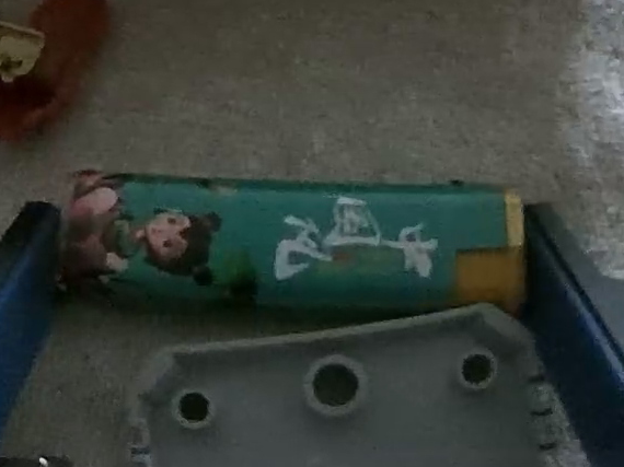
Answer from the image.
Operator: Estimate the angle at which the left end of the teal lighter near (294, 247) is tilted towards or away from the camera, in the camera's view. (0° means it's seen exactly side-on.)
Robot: 4° away
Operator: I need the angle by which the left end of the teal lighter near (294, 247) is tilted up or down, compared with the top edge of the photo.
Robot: 2° up
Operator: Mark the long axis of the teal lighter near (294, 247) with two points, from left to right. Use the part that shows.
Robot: (64, 230) and (524, 248)
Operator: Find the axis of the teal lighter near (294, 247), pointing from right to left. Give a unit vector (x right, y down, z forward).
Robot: [-1.00, -0.04, 0.04]
